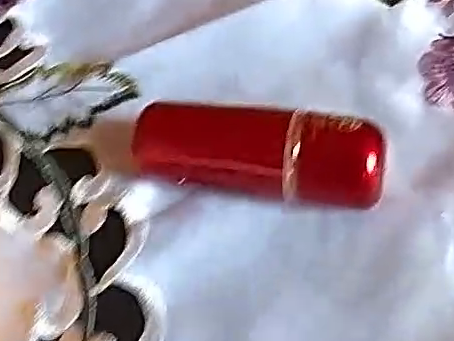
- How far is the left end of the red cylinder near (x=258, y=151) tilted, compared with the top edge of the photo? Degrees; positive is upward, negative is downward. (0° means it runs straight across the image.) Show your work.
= Ends: left (x=132, y=137); right (x=383, y=172)
Result: 8
